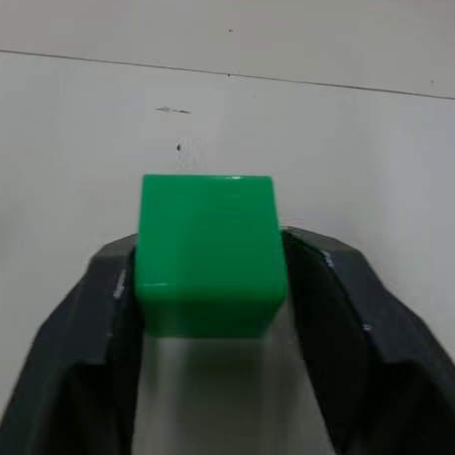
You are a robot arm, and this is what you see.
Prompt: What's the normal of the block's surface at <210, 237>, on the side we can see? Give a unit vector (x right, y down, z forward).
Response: (0.08, -0.54, -0.84)

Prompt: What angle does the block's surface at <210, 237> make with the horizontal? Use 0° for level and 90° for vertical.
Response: 1 degree.

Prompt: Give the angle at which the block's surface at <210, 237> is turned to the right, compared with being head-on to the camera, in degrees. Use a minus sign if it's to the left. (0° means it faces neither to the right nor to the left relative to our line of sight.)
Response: 3

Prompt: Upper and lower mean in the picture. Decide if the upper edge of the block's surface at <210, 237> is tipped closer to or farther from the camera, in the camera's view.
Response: Farther from the camera.

